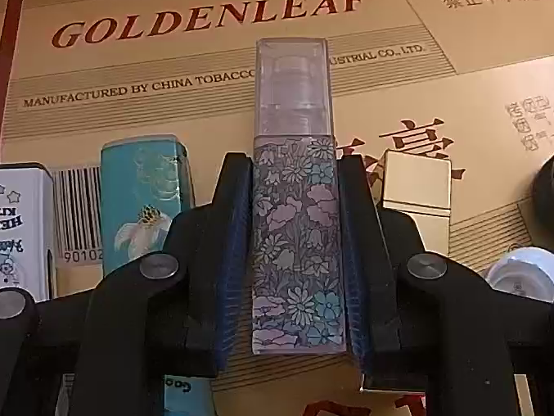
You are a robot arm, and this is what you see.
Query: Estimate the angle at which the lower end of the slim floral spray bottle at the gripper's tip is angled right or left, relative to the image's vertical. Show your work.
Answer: Ends: lower x=301, y=354; upper x=291, y=38
Result: 2° right.
